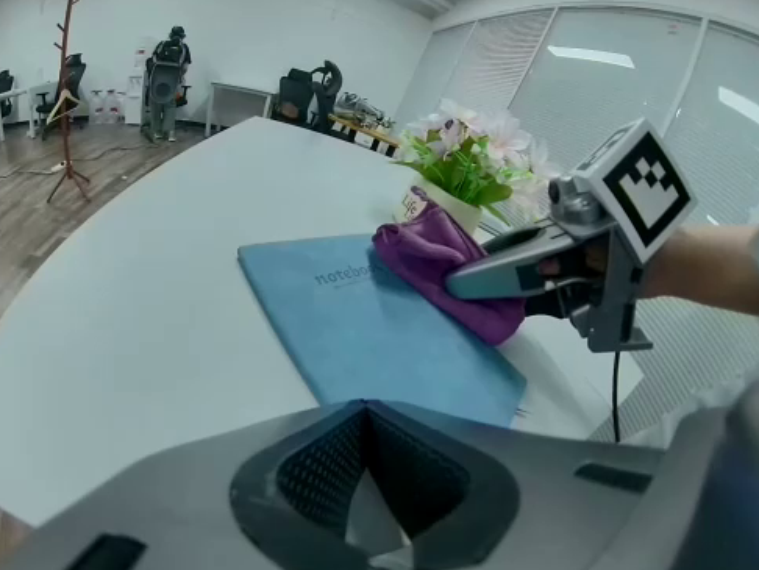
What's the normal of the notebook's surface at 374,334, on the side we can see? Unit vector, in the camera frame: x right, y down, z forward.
x=0.40, y=-0.69, z=-0.60
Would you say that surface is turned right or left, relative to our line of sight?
Right
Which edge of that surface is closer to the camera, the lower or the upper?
The lower edge
